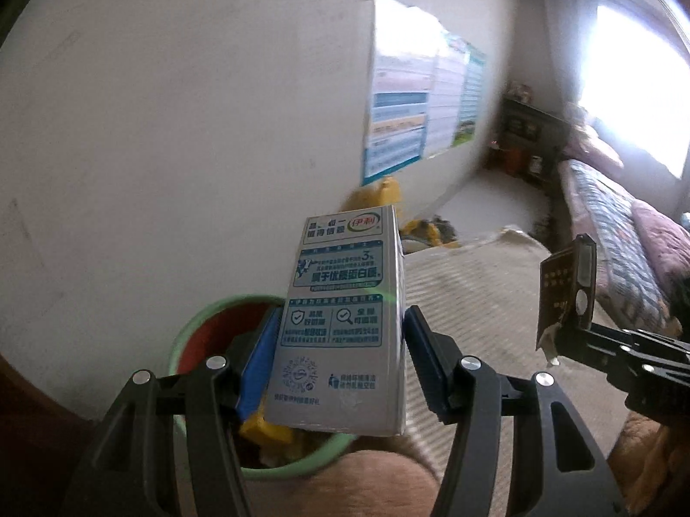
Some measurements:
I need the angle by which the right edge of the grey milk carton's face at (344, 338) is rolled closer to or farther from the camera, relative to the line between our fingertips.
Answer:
15° closer to the camera
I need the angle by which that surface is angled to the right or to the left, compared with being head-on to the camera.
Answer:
15° to the left
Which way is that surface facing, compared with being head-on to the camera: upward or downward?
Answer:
upward
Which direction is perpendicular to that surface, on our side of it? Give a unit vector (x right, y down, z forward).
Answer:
[-0.25, -0.59, -0.77]
